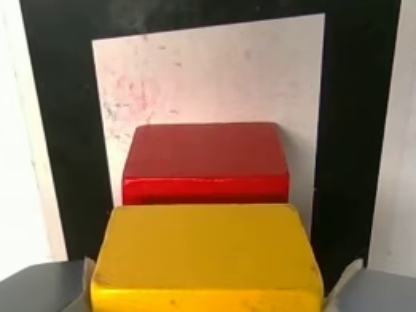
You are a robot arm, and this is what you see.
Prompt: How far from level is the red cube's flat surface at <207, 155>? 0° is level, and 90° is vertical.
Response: 88 degrees

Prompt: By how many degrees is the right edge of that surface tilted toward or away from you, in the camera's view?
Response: 1 degree toward me

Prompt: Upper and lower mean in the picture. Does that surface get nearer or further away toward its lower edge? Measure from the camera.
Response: Nearer

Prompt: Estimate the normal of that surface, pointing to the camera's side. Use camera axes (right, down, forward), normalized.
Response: [-0.01, -0.95, -0.33]

